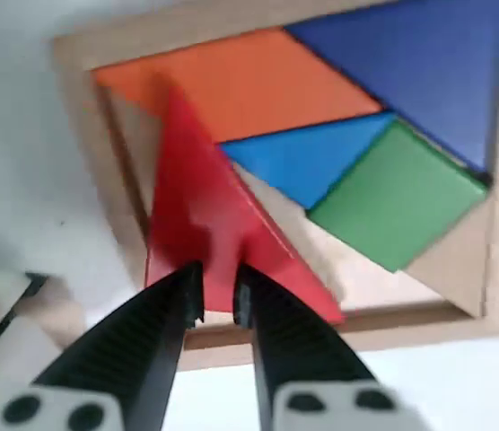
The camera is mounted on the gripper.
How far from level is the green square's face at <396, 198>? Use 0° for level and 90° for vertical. 1°
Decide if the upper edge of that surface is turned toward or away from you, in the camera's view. Toward me
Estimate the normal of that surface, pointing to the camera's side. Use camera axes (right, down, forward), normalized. (0.05, 0.47, -0.88)
